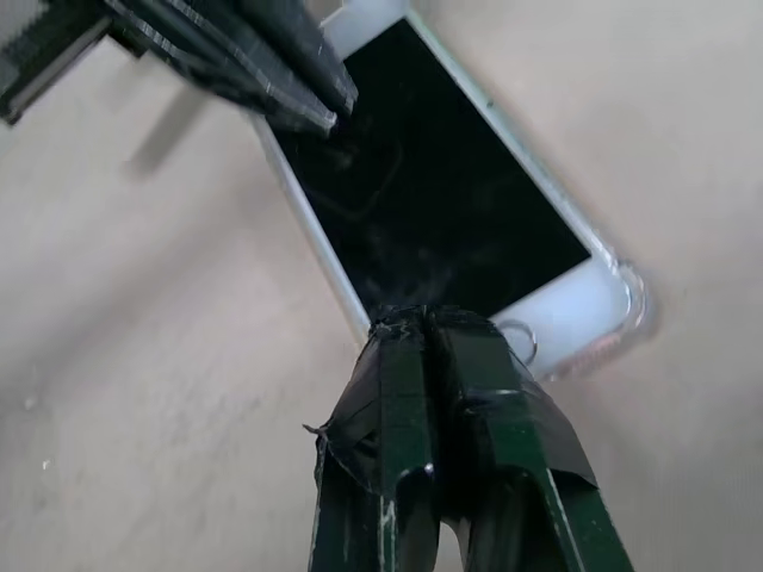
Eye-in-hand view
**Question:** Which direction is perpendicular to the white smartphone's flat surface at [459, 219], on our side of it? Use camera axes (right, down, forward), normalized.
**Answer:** x=-0.31, y=-0.22, z=-0.92

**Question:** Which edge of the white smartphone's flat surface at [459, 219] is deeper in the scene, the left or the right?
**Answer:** left

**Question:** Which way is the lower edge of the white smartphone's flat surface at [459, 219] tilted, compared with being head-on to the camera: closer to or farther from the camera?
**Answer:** closer

